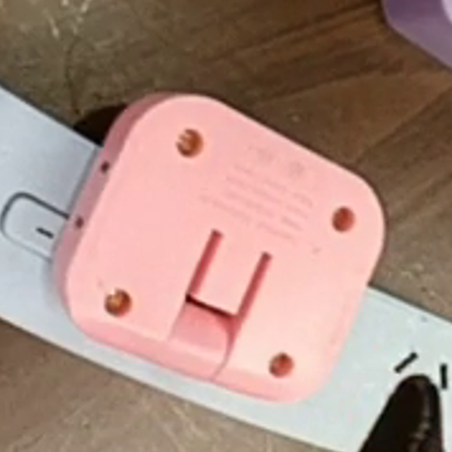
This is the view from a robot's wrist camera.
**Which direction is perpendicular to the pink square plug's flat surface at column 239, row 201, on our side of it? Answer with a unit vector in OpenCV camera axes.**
x=0.36, y=0.18, z=-0.92

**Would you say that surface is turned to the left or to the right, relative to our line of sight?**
Right

